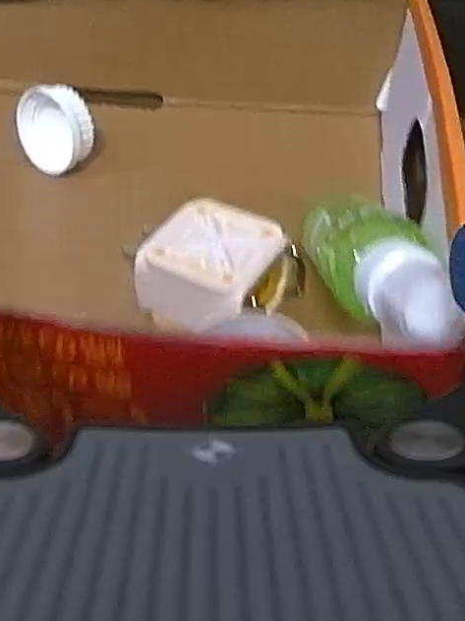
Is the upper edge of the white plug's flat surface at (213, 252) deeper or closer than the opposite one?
deeper
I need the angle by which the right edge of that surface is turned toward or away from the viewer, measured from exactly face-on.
4 degrees toward
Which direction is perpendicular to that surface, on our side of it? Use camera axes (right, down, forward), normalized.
x=-0.03, y=-0.67, z=-0.74
